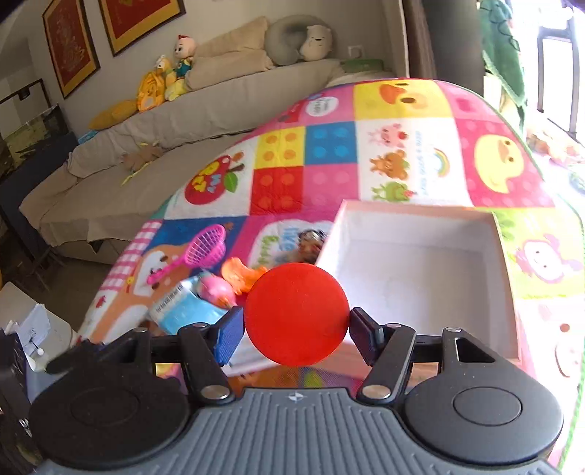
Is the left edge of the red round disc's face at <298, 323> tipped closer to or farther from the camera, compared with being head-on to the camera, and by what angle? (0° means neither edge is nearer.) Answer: Closer by 1 degree.
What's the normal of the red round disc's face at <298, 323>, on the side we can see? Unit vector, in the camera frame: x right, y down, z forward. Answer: (0.00, -0.14, -0.99)
